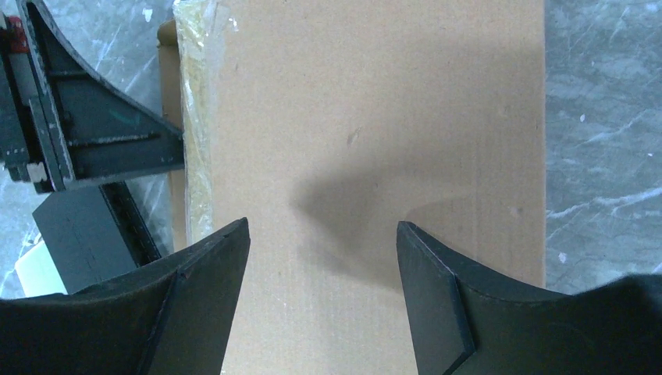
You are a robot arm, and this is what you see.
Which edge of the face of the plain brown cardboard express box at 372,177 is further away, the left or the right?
the left edge
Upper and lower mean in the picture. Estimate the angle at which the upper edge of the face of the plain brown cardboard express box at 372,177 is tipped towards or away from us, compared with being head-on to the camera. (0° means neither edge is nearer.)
towards us by 2 degrees
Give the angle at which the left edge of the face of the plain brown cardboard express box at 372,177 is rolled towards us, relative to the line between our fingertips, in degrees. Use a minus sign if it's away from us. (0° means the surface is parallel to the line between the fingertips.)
-17
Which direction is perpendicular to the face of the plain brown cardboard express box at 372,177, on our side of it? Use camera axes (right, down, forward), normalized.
x=-0.31, y=0.06, z=-0.95
